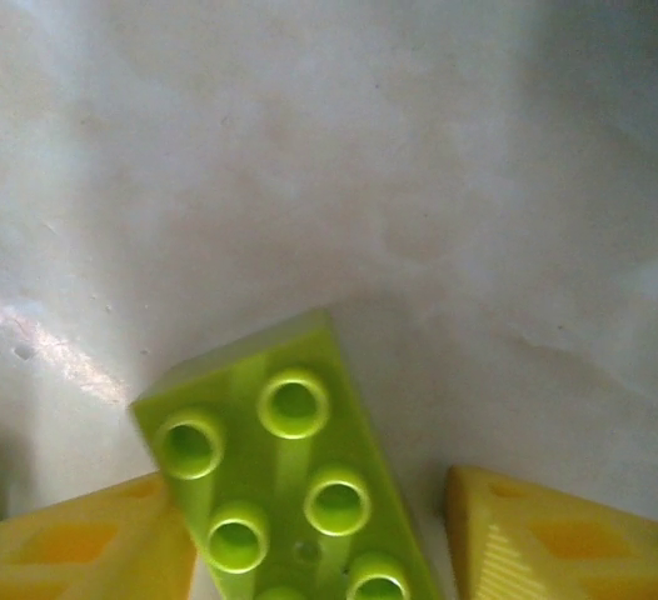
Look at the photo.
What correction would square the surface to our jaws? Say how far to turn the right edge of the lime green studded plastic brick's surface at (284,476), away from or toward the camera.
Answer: turn it away from the camera by 2 deg
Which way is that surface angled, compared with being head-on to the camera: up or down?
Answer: down
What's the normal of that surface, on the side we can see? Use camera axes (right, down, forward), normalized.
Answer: (-0.01, 0.19, -0.98)
